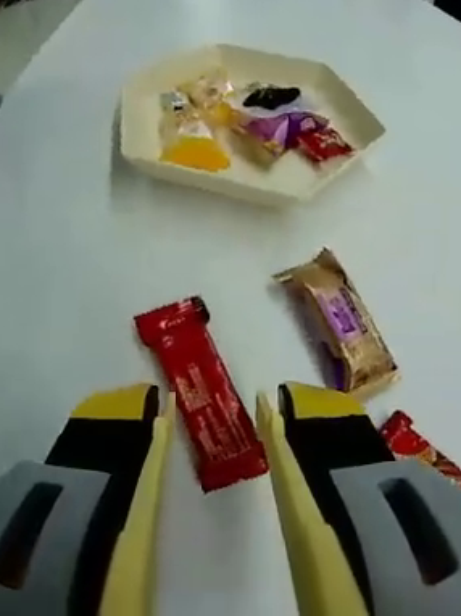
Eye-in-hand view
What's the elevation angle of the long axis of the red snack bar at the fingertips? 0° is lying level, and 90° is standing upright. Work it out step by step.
Ends: upper (x=168, y=304); lower (x=243, y=481)
Axis, lower to upper (right, down, forward): x=-0.39, y=-0.89, z=0.22
Up: x=0.05, y=-0.41, z=-0.91
Result: 9 deg
